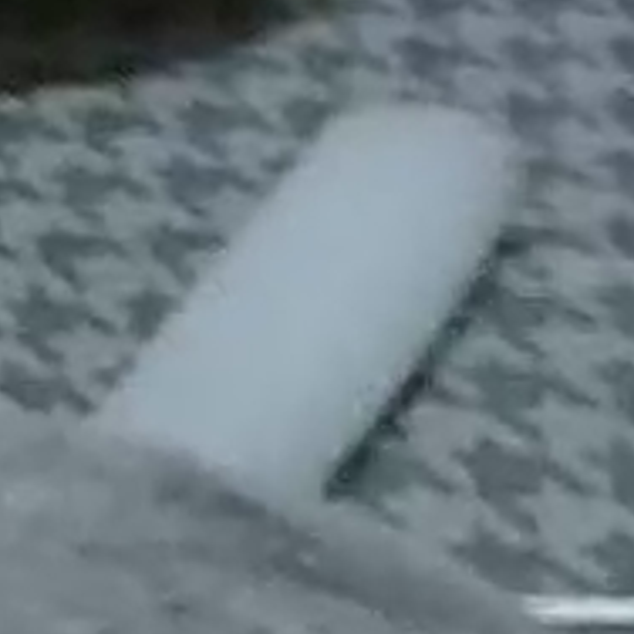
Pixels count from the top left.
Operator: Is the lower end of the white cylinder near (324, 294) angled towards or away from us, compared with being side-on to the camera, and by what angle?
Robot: Towards by 38 degrees
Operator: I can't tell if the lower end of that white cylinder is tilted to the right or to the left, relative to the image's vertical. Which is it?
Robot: Left
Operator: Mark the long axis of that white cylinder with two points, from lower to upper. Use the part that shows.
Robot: (177, 481) and (474, 110)
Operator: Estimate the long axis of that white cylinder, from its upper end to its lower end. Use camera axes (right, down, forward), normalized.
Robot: x=-0.50, y=0.63, z=-0.60
